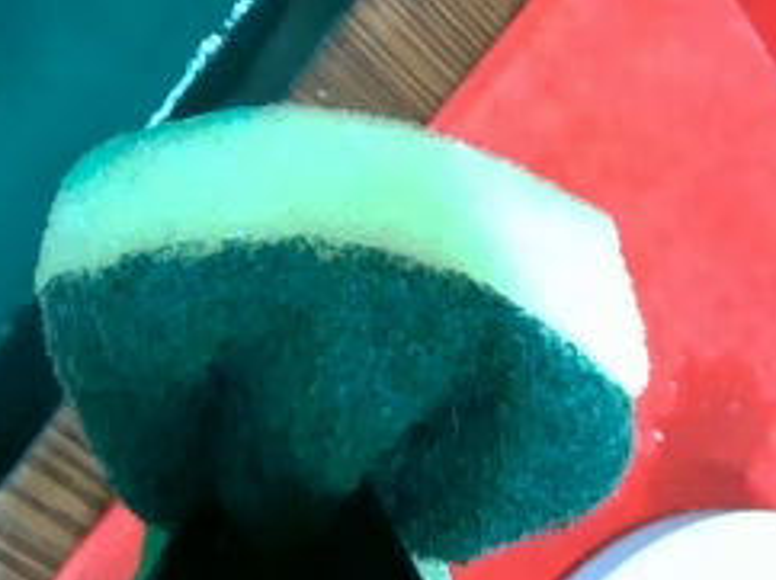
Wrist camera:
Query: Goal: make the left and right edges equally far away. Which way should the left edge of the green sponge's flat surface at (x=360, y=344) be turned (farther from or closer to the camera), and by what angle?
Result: Turn it 2° farther from the camera.
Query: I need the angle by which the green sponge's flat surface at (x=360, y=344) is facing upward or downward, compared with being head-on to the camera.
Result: 48° down.
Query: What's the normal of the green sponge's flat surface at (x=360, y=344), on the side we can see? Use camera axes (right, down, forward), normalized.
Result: [0.05, 0.70, -0.71]
